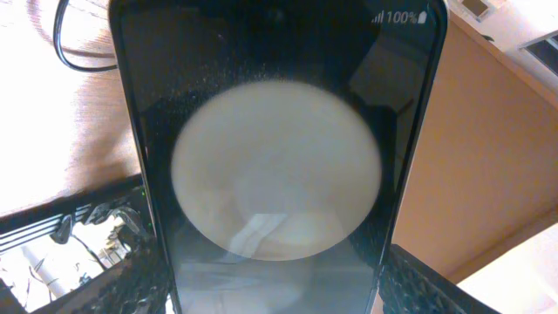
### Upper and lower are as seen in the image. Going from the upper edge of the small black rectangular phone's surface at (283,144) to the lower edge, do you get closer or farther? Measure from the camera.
farther

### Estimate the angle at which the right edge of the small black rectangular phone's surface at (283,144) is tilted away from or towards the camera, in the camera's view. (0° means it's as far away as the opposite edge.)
0 degrees

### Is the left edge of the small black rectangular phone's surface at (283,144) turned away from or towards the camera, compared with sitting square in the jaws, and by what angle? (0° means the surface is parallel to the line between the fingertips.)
1 degree away

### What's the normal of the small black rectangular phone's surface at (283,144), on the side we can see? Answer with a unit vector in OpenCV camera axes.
(-0.02, 0.40, -0.92)

